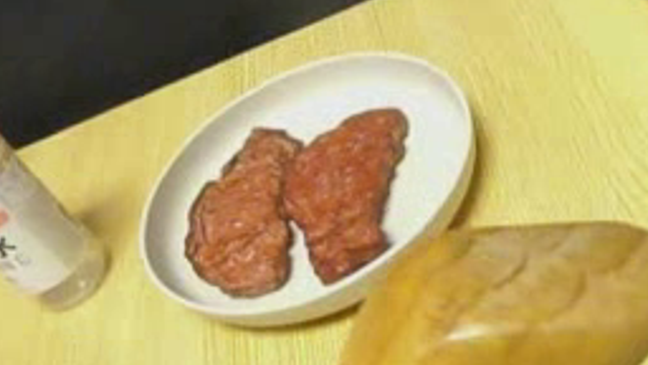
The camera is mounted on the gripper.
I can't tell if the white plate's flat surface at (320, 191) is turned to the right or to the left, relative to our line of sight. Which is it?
Left.

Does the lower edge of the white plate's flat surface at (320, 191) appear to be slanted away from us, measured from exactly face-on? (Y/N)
N

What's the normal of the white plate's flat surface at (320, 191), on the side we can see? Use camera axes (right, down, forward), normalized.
(-0.46, -0.64, -0.62)

